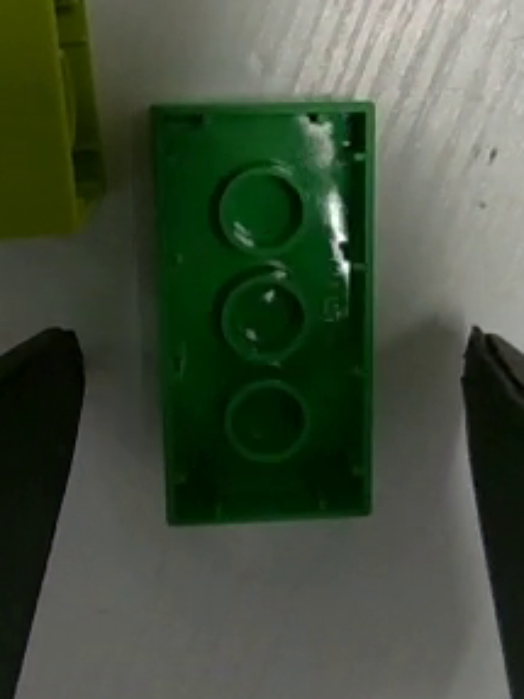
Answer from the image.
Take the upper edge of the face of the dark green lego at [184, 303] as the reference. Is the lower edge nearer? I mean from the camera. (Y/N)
N
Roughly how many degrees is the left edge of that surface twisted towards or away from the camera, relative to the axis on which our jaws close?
5 deg towards
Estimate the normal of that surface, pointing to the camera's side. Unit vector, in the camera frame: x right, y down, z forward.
(0.04, 0.26, -0.96)
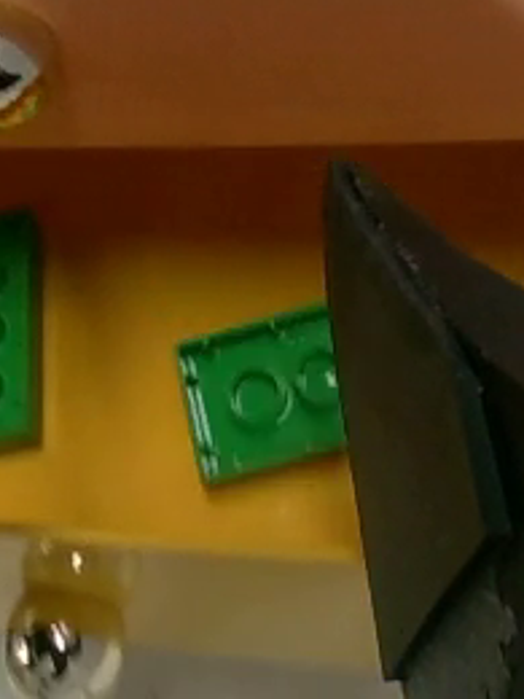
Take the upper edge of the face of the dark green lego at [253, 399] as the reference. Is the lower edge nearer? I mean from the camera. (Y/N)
Y
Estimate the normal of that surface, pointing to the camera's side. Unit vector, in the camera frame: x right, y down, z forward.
(-0.18, -0.38, -0.91)
